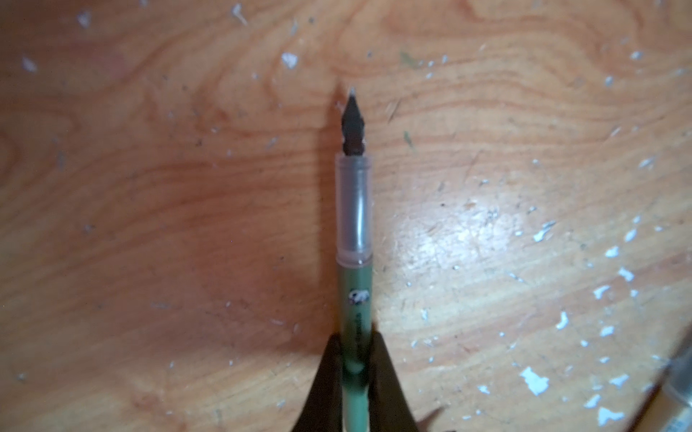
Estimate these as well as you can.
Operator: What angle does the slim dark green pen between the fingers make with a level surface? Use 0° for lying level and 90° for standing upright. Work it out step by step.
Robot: Ends: lower (x=356, y=431); upper (x=352, y=89)
Axis, upper to lower (right, down, forward): [0.02, 0.96, 0.28]
Up: [0.06, 0.36, -0.93]
Result: 5°
